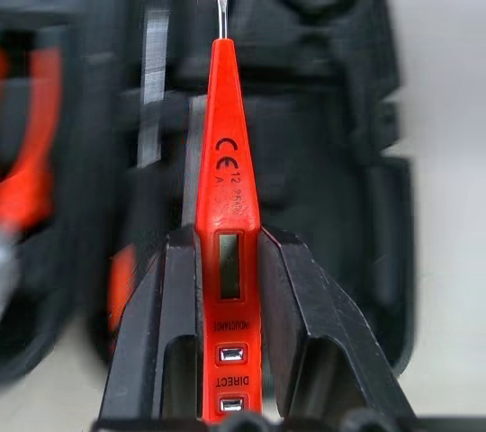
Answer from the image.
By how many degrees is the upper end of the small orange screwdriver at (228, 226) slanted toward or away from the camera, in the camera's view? 3 degrees away.
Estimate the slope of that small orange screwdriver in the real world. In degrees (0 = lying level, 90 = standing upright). 7 degrees.
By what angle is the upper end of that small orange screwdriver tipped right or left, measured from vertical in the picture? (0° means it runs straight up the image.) 2 degrees left.
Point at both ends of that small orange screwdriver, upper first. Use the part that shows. (222, 37) and (233, 421)
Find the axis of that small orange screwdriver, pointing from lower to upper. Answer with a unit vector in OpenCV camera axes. x=-0.03, y=-1.00, z=0.07
